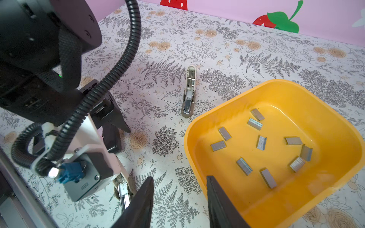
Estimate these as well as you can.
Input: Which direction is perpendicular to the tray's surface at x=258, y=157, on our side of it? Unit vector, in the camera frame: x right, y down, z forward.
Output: x=-0.09, y=-0.49, z=-0.87
